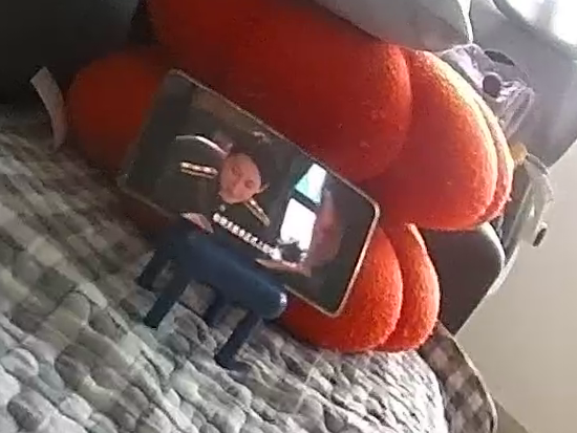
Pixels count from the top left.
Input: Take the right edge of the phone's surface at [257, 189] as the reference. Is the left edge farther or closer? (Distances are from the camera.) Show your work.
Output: Normal (right, down, forward): (0.49, -0.01, -0.87)
Result: Closer
